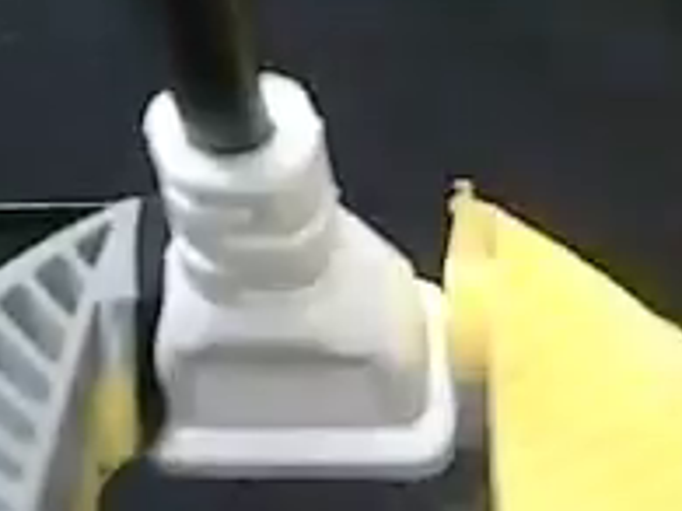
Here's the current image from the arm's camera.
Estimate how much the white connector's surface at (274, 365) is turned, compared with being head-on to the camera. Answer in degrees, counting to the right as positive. -2
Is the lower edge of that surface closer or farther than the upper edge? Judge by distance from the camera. farther
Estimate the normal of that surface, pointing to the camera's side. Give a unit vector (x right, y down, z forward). x=0.00, y=0.57, z=-0.82
